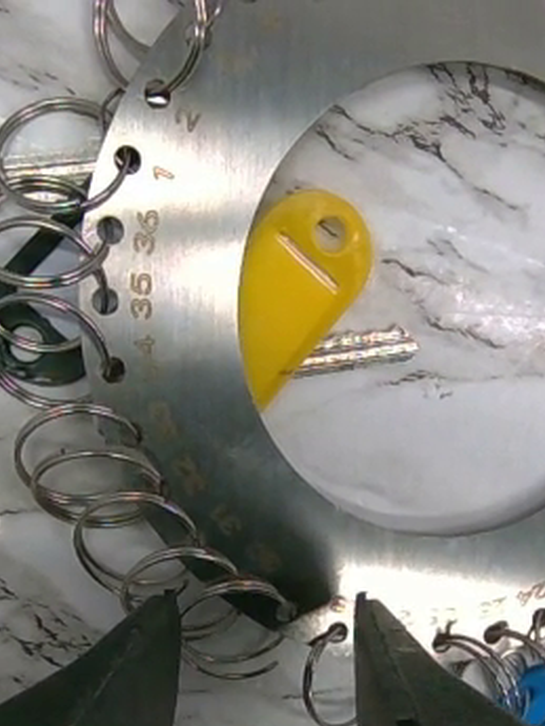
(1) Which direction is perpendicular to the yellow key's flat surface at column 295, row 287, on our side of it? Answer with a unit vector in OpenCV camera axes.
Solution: (0.15, 0.06, -0.99)
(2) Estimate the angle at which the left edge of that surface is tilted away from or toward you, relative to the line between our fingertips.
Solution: Toward by 11°
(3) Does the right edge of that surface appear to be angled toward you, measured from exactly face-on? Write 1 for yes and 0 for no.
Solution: 0
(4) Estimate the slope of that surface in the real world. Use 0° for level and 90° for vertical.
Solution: 2°
